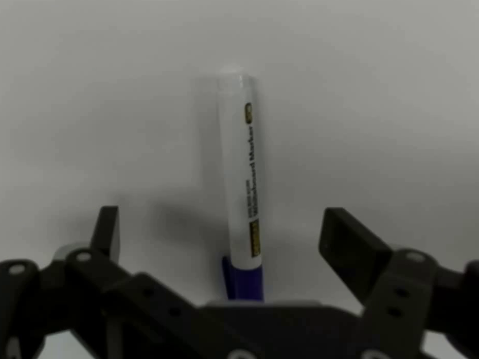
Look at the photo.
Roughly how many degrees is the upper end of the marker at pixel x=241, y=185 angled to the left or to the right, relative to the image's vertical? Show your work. Ends: upper x=234, y=73; lower x=248, y=300
Result: left by 3°
